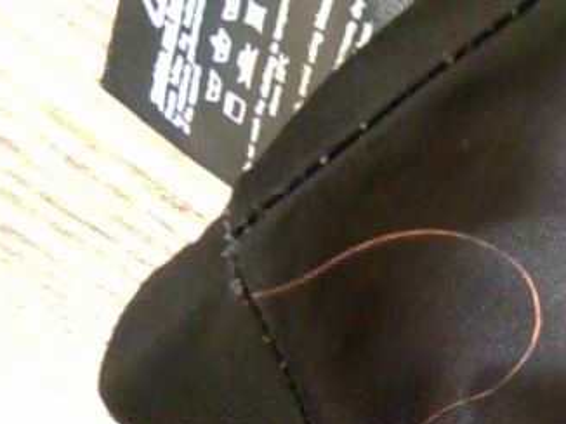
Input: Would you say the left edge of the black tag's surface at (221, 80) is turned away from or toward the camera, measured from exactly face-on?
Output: Away.
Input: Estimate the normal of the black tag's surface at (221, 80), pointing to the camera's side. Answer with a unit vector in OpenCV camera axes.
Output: x=-0.41, y=0.26, z=-0.87
